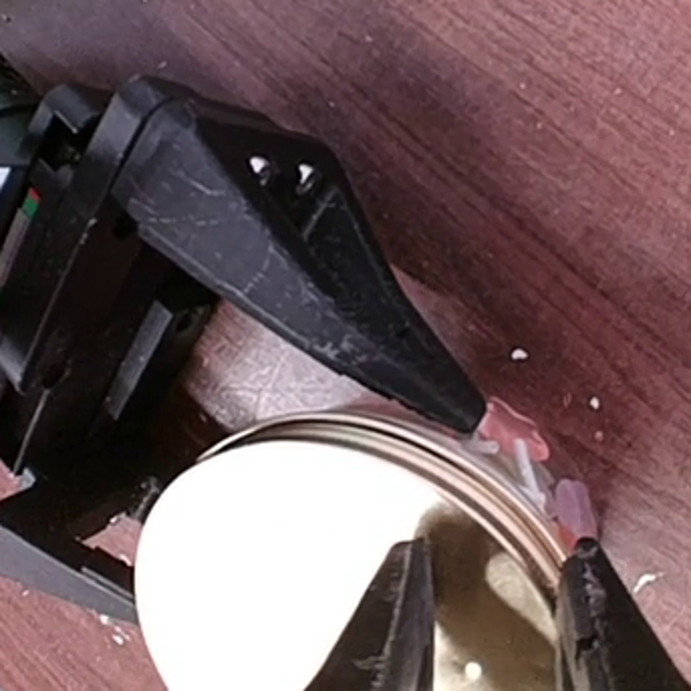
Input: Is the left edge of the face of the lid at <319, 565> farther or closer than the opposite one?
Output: Farther
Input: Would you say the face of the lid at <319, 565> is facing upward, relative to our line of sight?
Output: No
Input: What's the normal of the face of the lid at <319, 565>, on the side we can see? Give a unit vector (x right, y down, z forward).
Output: [-0.42, 0.12, -0.90]
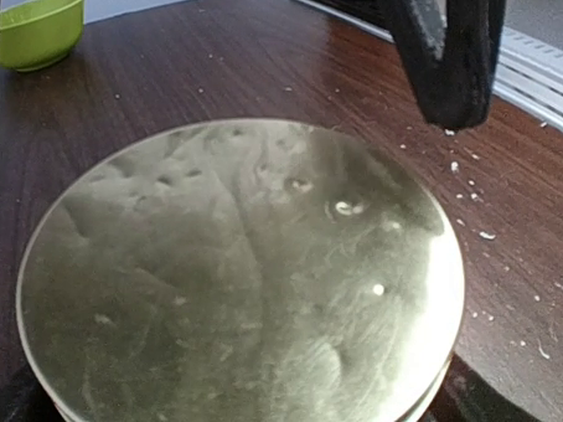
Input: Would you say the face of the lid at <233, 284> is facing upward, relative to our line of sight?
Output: Yes
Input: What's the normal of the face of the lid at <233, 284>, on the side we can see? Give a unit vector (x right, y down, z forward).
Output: [0.01, -0.70, -0.72]
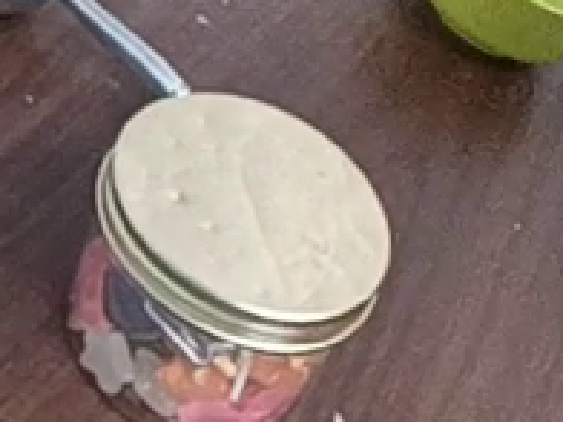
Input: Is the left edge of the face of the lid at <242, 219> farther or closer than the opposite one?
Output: Closer
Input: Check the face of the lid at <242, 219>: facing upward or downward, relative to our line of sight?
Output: Up
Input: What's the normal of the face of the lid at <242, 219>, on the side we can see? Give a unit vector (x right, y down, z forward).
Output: [0.38, -0.65, -0.66]
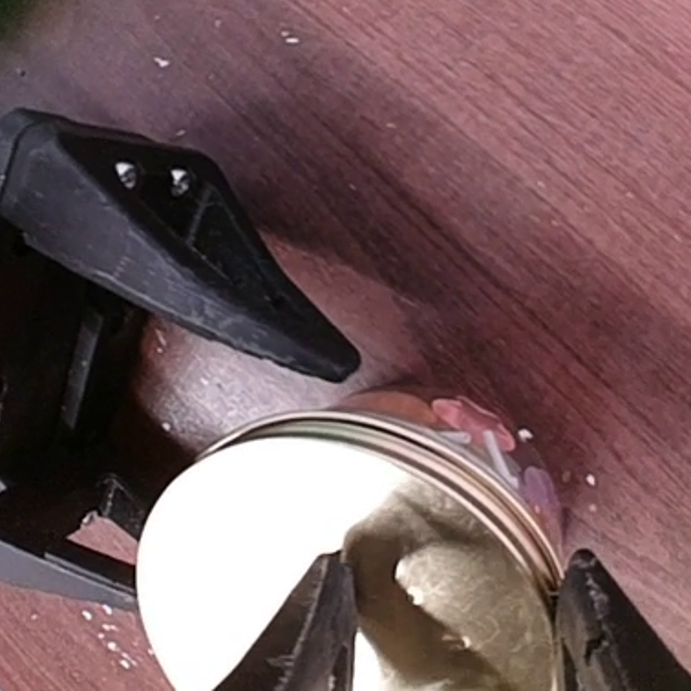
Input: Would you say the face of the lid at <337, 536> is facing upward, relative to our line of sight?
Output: No
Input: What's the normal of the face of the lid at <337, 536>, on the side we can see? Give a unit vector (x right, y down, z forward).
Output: [-0.33, 0.17, -0.93]
